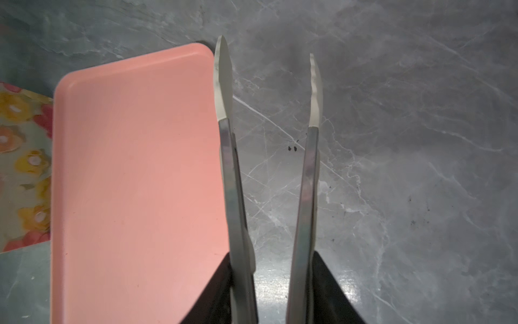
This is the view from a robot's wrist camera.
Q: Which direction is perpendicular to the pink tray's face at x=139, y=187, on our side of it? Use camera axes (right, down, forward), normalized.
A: [-0.19, -0.07, -0.98]
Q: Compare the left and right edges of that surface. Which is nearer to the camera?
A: The right edge
